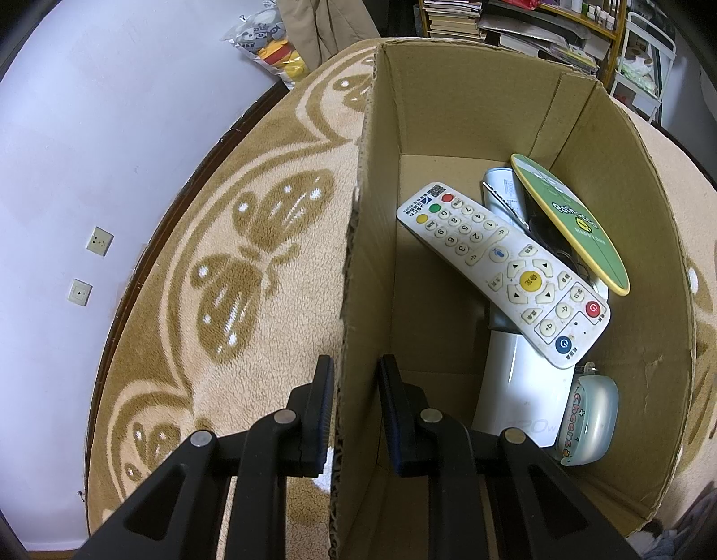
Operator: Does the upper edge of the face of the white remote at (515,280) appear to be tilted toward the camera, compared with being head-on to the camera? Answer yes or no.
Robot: No
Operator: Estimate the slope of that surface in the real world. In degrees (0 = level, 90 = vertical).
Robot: 21°
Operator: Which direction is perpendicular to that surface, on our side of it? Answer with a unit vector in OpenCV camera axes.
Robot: [-0.51, -0.48, -0.71]
